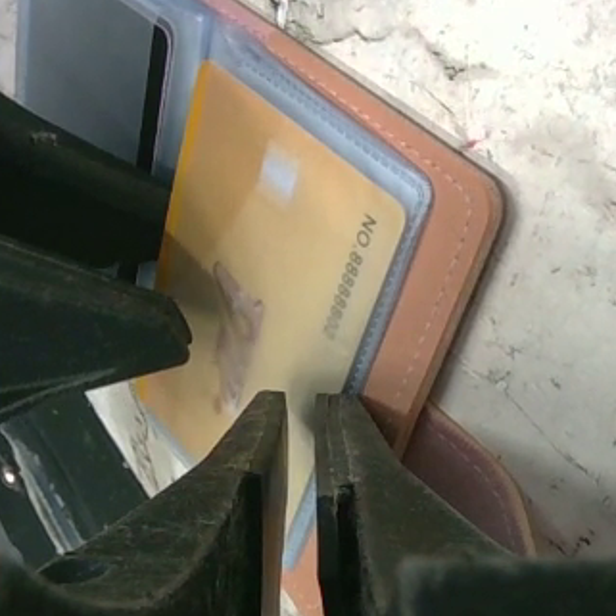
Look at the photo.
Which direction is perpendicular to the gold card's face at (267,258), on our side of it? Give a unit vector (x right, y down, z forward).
x=-0.73, y=0.20, z=-0.65
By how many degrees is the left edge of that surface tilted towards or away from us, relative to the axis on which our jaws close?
45° away
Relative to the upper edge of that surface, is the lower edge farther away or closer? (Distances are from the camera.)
farther away
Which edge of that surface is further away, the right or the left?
left
